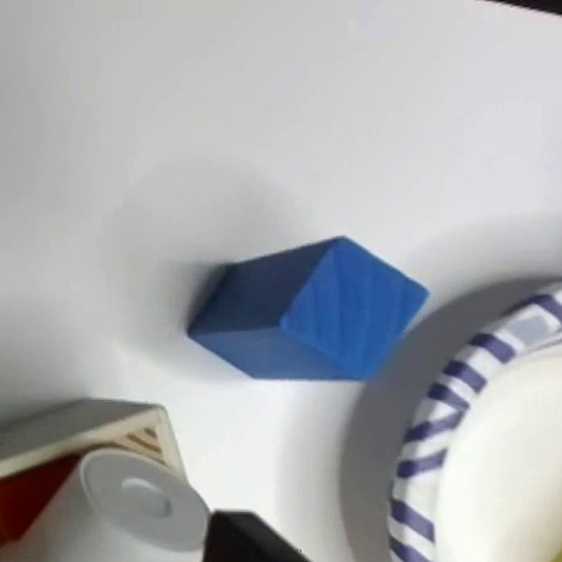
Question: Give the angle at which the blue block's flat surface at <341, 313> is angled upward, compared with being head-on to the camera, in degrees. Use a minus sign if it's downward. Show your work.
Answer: Normal (right, down, forward): x=0.48, y=-0.09, z=-0.87
Result: 4

